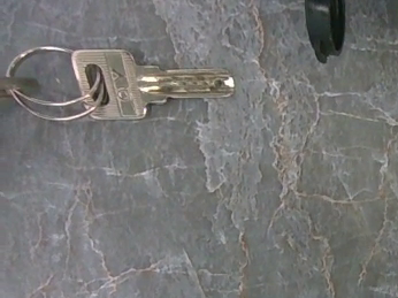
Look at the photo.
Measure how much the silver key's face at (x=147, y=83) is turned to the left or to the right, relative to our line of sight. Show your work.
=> Normal (right, down, forward): (-0.36, 0.07, -0.93)
Result: 25 degrees left.
